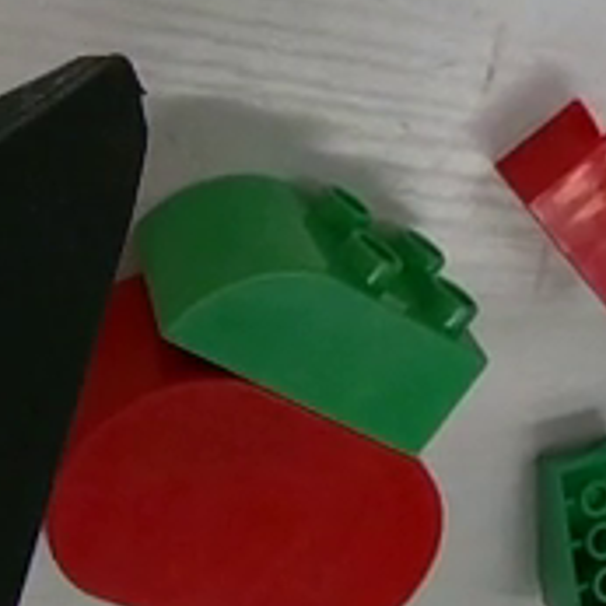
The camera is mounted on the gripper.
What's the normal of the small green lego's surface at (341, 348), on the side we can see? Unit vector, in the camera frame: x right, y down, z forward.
(0.24, 0.48, -0.84)
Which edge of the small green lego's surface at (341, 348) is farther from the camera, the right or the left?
the right edge
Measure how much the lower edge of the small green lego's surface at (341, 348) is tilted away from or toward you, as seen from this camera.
away from me by 32°
